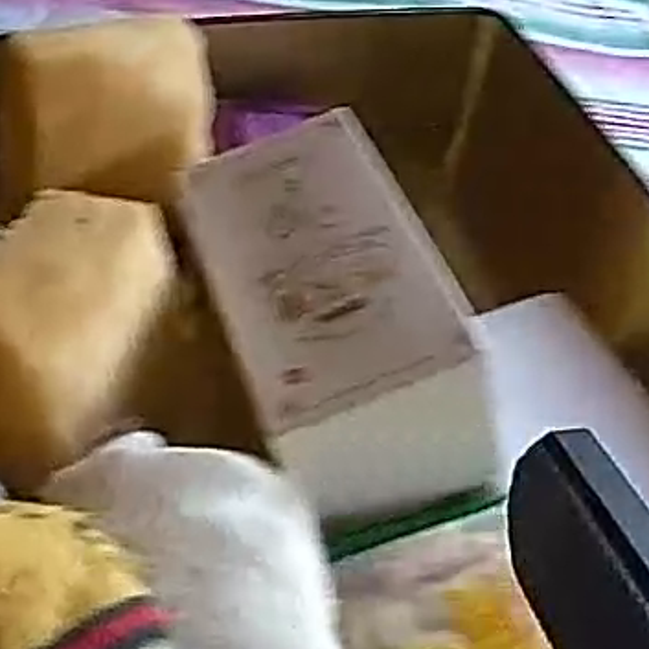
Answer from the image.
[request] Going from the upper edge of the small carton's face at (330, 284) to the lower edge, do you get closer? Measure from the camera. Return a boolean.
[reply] True
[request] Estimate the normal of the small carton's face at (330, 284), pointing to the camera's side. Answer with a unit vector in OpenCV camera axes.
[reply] (-0.22, -0.60, -0.77)
